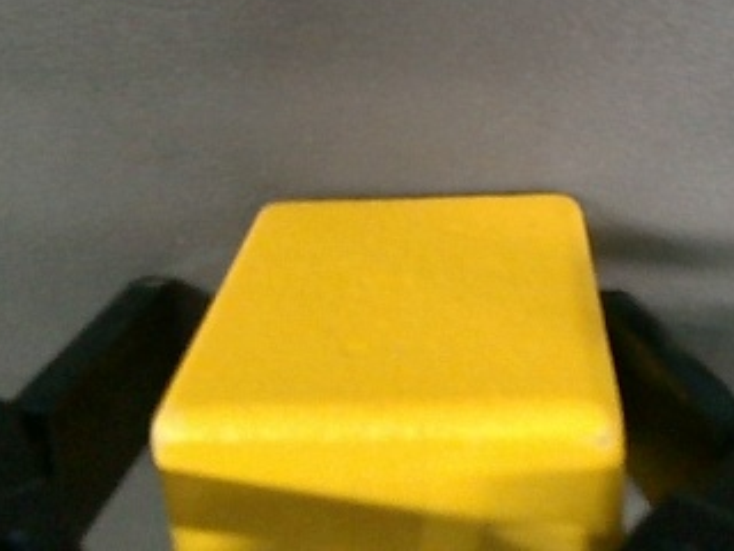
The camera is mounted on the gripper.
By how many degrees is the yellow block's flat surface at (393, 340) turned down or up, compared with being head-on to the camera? 52° up
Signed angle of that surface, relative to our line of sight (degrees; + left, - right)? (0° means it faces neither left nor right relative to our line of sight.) 6
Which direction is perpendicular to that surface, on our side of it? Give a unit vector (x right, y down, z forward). x=-0.07, y=-0.83, z=-0.55
